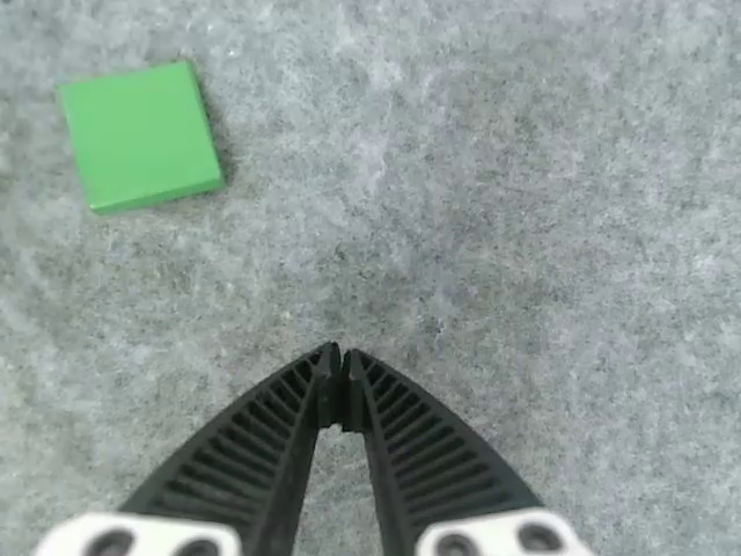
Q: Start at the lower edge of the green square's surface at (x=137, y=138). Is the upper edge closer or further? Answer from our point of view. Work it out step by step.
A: Normal (right, down, forward): [0.13, -0.10, -0.99]
Result: Further
